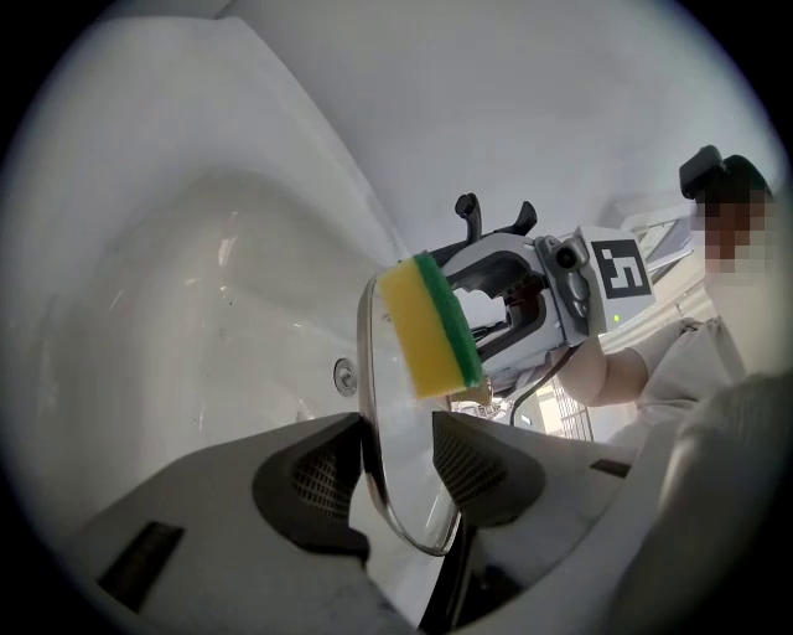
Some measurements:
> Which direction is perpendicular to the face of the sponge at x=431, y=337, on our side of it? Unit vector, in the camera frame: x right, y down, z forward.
[-0.31, -0.09, -0.95]
